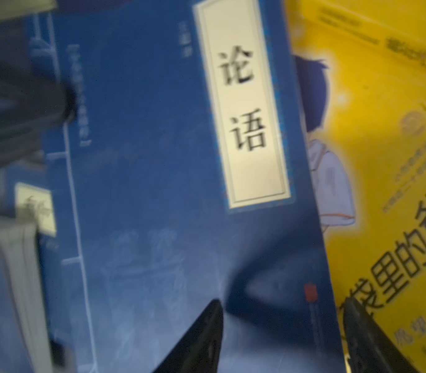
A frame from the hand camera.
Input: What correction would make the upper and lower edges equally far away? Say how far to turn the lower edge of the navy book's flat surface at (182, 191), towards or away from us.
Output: Turn it 4° towards us
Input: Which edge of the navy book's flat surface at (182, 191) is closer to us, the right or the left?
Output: Right
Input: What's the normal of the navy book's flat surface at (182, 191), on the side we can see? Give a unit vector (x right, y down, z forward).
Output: x=-0.52, y=0.03, z=-0.85
